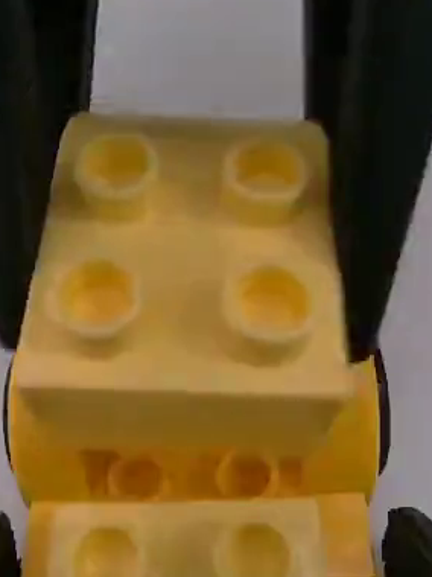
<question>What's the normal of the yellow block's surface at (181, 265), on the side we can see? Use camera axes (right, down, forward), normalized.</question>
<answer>x=0.05, y=-0.46, z=-0.89</answer>
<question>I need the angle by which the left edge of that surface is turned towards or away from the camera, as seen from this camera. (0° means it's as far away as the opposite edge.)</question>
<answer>0°</answer>
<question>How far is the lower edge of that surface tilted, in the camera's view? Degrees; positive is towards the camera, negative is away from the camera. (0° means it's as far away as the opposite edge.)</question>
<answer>30</answer>
